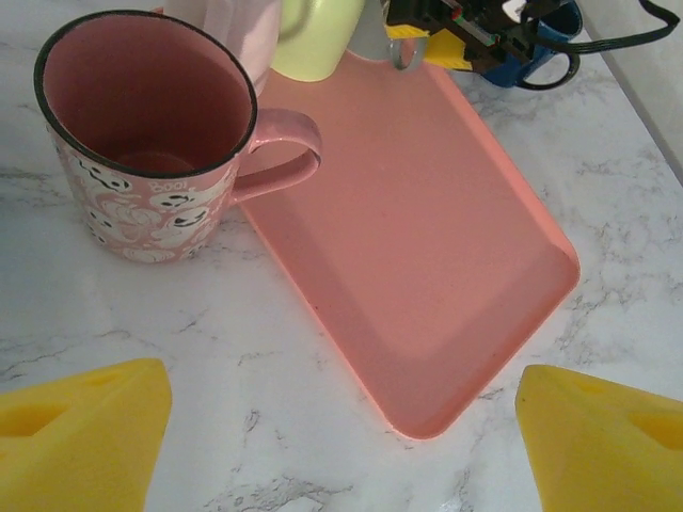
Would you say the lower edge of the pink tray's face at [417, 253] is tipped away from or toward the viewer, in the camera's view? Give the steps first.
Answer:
Normal (right, down, forward): (0.38, -0.33, -0.86)
Result: Toward.
